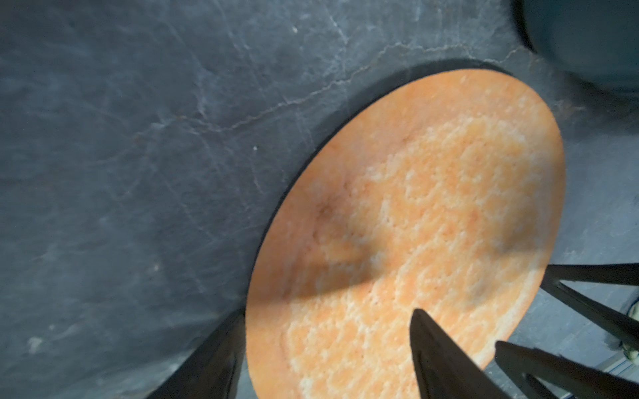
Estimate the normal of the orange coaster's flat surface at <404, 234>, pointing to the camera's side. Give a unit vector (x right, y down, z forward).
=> (0.33, 0.27, -0.91)
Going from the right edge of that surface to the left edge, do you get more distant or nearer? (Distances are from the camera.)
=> Nearer.
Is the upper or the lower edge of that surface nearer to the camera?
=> Upper.
